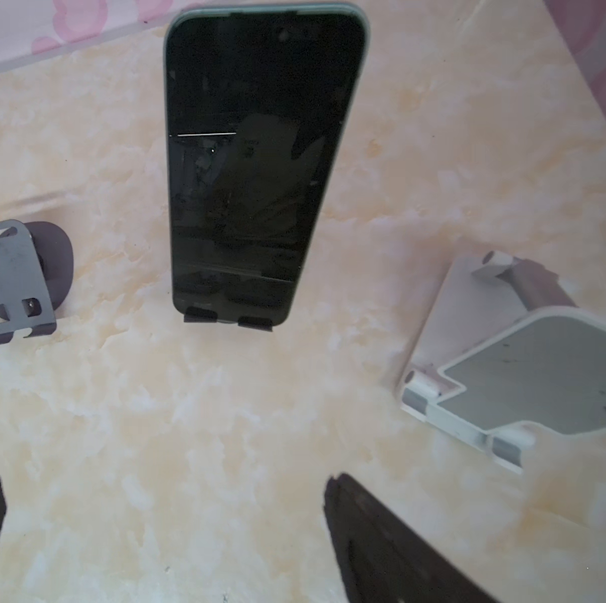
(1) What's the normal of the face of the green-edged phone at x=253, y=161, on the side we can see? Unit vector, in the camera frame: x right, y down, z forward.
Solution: [0.08, 0.70, -0.71]
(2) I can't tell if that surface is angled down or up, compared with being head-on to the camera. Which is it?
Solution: Down
